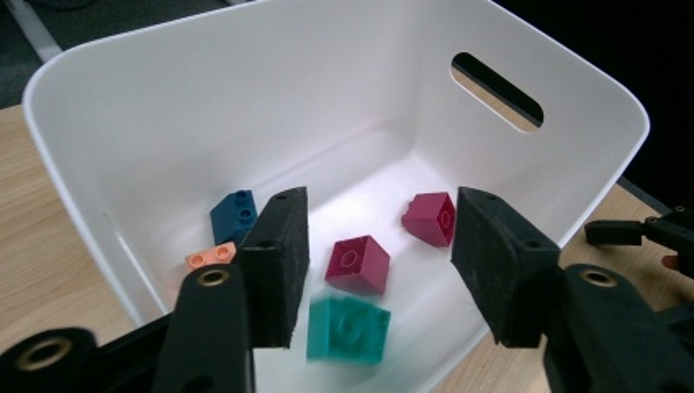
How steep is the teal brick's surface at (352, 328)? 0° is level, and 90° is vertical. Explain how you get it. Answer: Normal (right, down, forward): x=0.40, y=-0.31, z=-0.86
Up: x=0.15, y=-0.56, z=-0.81
Result: 21°
